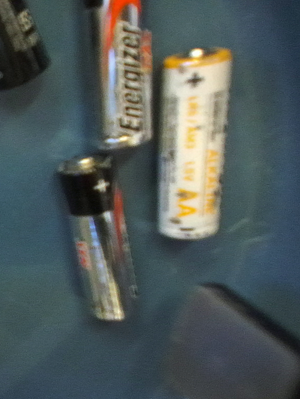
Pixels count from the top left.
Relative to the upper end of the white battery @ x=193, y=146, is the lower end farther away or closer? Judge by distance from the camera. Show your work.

Ends: lower x=189, y=239; upper x=196, y=48
Axis, upper to lower (right, down, forward): (0.02, 0.93, 0.36)
Result: Farther away.

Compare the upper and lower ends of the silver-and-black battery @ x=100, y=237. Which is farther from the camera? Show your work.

Ends: upper x=86, y=155; lower x=114, y=320
Axis, lower to upper (right, down, forward): (-0.12, -0.89, -0.45)
Result: The lower end.

